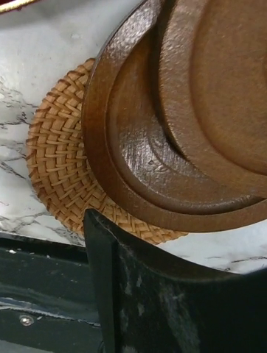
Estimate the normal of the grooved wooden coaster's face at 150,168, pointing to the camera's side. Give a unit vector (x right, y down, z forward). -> [0.17, 0.44, -0.88]
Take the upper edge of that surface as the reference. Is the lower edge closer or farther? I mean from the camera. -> farther
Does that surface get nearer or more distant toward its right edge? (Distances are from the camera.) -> more distant
